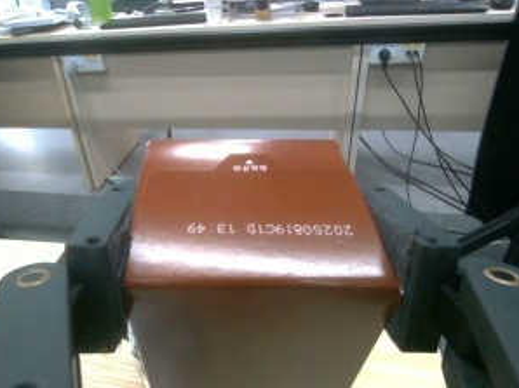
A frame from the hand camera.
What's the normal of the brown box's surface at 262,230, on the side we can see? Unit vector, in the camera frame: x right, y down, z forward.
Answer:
[0.09, -0.75, -0.65]
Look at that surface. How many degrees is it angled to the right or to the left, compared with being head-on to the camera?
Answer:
8 deg right.
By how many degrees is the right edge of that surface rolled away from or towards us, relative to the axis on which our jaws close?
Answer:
0 deg.
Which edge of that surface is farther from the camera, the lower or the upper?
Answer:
Upper.
